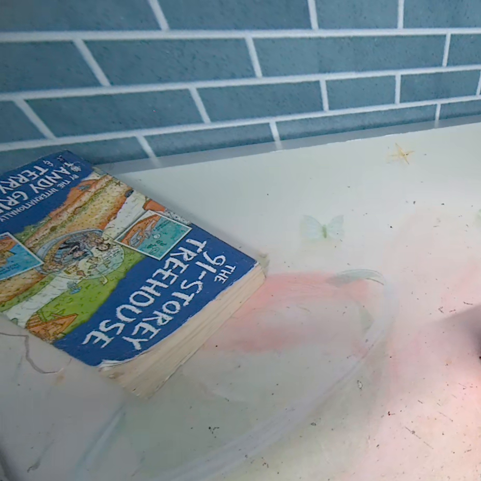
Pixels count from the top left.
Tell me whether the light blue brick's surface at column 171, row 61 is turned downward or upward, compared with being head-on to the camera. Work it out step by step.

Normal (right, down, forward): [0.17, 0.74, -0.65]
Result: Down

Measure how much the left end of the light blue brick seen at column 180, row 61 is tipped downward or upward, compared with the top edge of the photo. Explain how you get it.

Ends: left column 98, row 65; right column 251, row 58
Result: Down by 3°

